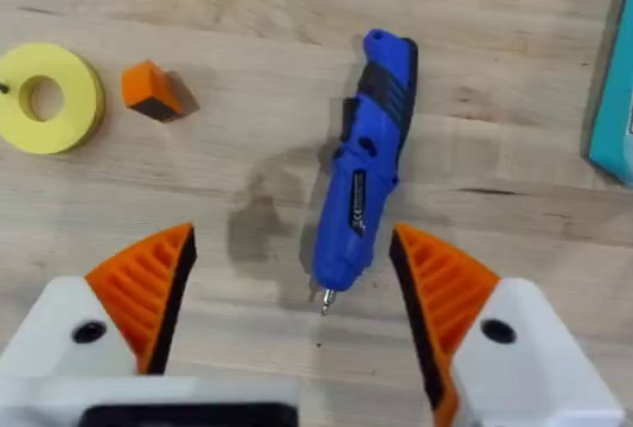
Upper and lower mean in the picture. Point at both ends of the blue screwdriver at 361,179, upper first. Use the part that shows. 403,34 and 323,314
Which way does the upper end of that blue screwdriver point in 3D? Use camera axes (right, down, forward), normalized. (0.27, -0.96, -0.02)
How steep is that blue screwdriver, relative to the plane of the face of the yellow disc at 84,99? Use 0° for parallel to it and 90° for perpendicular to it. 3°
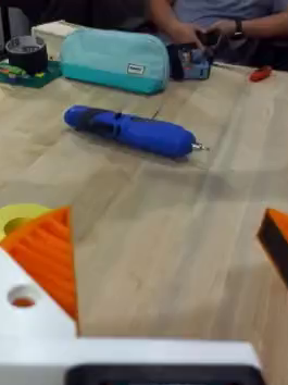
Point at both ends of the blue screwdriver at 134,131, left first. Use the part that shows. 64,112 and 207,151
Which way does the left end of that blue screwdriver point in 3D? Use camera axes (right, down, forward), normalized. (-0.88, -0.32, 0.35)
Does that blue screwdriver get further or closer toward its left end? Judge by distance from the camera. further
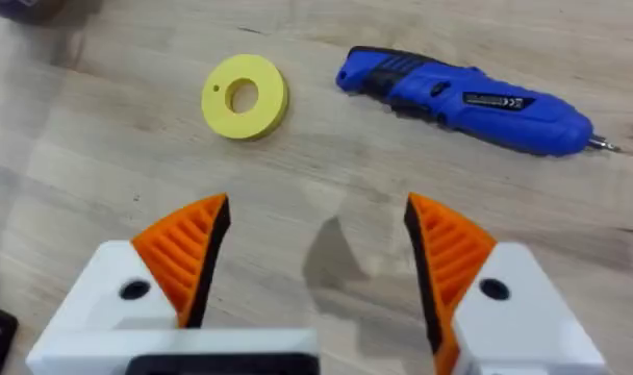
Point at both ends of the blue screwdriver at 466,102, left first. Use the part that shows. 341,62 and 619,151
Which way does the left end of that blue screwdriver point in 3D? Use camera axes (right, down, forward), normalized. (-0.87, -0.39, 0.29)
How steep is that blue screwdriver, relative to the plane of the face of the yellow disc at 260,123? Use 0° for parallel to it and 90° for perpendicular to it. 2°
